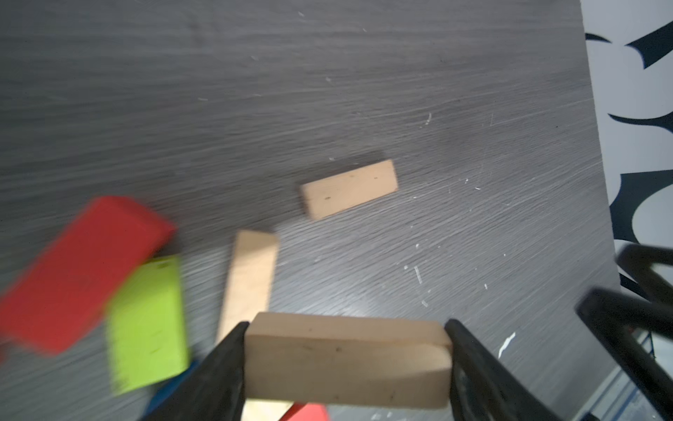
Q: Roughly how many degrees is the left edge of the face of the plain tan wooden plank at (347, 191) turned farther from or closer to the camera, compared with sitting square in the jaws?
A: 23 degrees closer
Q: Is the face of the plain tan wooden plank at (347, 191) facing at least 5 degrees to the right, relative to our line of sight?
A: yes
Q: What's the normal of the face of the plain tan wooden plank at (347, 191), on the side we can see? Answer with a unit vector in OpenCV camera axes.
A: x=0.36, y=0.02, z=-0.93
